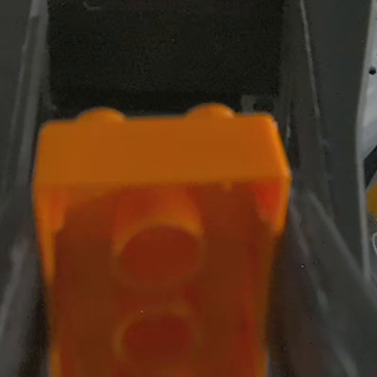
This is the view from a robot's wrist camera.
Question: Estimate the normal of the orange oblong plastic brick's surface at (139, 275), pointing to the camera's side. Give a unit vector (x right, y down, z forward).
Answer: x=0.10, y=0.59, z=-0.80

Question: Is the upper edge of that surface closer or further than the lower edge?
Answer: closer

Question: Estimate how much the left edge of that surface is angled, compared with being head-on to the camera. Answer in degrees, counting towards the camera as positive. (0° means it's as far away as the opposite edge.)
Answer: 3

